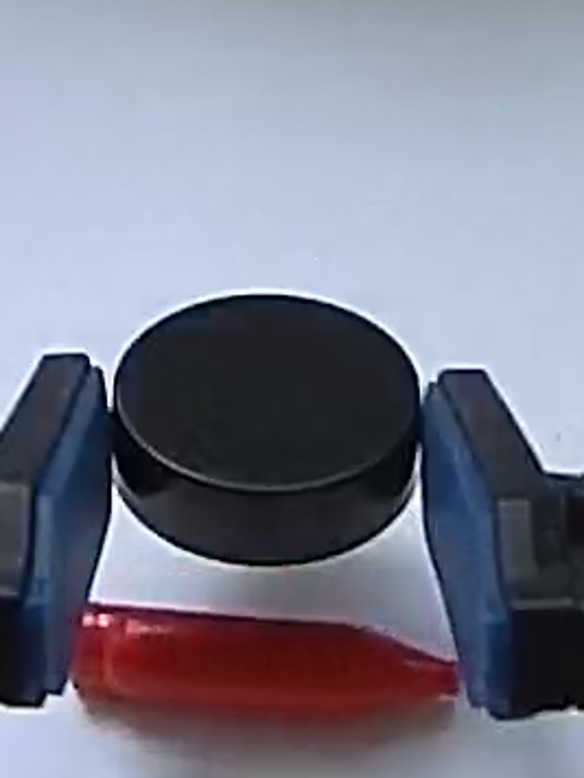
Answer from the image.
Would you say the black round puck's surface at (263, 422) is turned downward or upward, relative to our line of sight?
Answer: Up
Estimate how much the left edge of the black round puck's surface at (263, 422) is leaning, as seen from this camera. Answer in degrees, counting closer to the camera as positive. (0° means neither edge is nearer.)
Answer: -1
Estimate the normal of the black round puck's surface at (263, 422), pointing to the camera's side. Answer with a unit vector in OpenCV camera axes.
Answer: x=0.00, y=-0.69, z=-0.73
